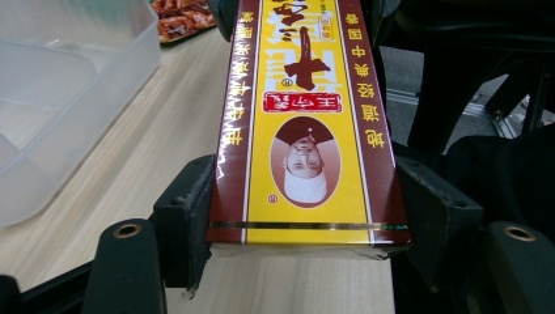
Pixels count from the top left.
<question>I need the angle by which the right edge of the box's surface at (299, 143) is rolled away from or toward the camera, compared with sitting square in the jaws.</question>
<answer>0 deg.</answer>
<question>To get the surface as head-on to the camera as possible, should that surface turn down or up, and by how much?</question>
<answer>Turn it down by 30 deg.</answer>
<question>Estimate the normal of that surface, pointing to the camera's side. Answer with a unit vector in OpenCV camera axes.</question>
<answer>[-0.01, -0.46, -0.89]</answer>
